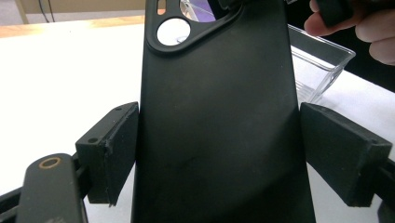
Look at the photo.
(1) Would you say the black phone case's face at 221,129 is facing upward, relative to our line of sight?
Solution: Yes.
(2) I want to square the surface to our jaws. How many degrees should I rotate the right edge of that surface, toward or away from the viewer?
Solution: Turn it 1° away from the viewer.
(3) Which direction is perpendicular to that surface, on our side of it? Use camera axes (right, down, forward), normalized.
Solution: x=-0.02, y=-0.26, z=-0.96
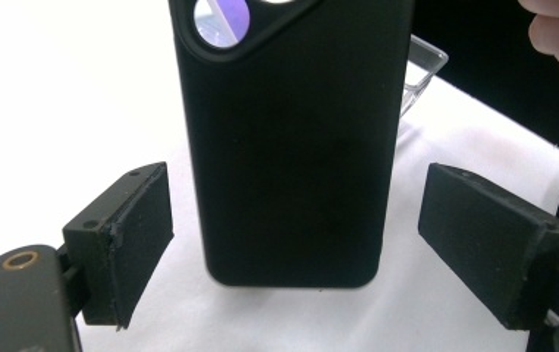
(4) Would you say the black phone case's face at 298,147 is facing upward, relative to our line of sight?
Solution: No.
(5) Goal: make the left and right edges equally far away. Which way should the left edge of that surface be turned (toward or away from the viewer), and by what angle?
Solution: Turn it 4° away from the viewer.
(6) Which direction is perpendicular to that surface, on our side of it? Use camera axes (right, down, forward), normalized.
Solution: x=0.02, y=0.38, z=-0.93
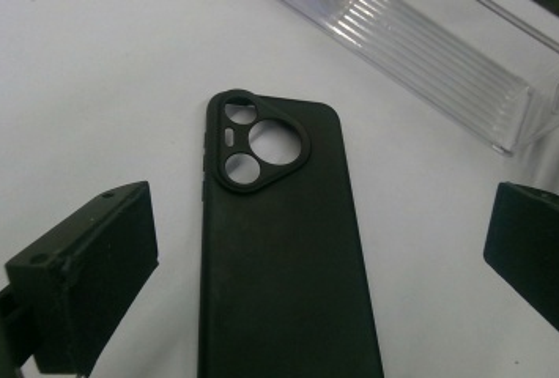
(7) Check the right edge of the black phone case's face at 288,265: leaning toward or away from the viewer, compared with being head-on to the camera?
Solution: Away.
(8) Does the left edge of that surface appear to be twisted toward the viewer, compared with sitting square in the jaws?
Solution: Yes.
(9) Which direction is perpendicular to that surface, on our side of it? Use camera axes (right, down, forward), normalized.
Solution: x=0.22, y=-0.42, z=-0.88
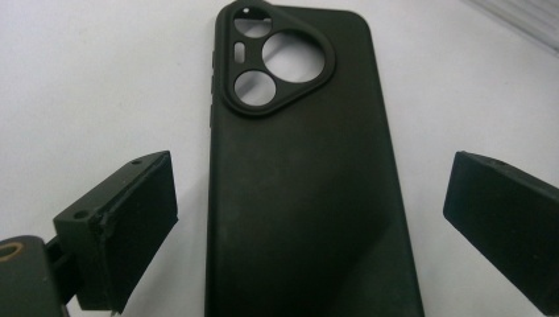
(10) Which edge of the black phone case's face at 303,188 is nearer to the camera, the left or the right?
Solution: Left.
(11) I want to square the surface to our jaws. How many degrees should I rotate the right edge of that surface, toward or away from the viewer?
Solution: Turn it 6° toward the viewer.
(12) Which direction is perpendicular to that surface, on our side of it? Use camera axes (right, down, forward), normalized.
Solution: x=0.10, y=-0.32, z=-0.94
